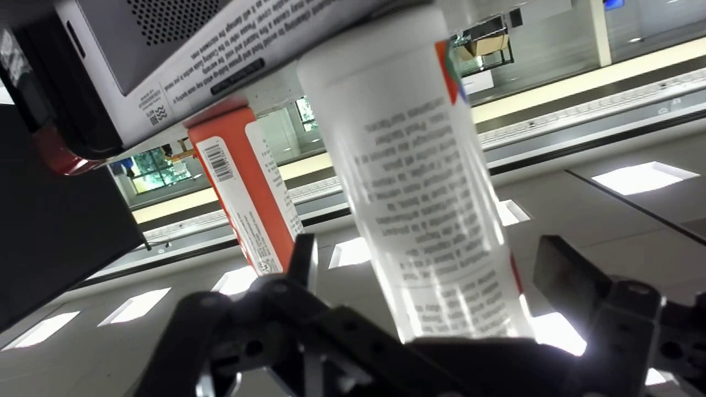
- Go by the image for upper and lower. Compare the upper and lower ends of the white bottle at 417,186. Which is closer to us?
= Upper
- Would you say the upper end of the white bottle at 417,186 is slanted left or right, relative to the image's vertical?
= Left
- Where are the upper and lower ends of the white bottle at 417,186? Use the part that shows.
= 364,24 and 470,351
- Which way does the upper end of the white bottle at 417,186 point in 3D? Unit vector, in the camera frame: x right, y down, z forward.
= x=-0.33, y=-0.93, z=-0.18
